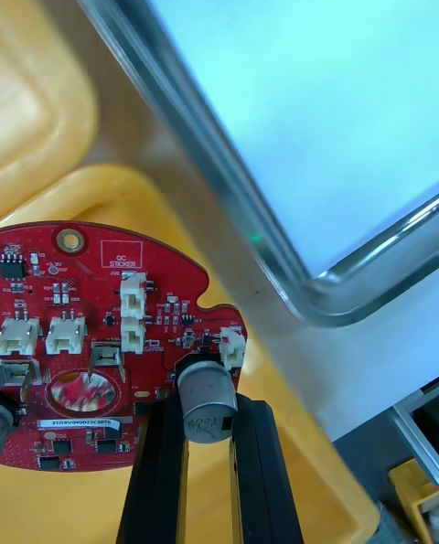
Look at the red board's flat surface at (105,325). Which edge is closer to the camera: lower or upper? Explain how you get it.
Normal (right, down, forward): x=0.14, y=0.44, z=-0.89
Result: Upper
